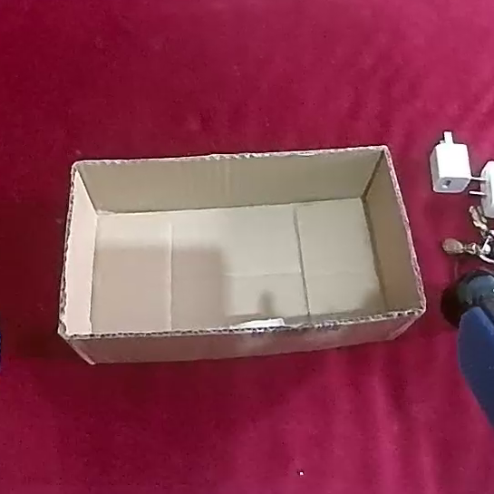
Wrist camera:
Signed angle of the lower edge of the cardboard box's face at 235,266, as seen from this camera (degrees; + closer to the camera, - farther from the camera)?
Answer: 22
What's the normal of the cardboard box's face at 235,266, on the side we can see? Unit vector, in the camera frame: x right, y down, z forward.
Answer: [0.01, -0.40, -0.92]
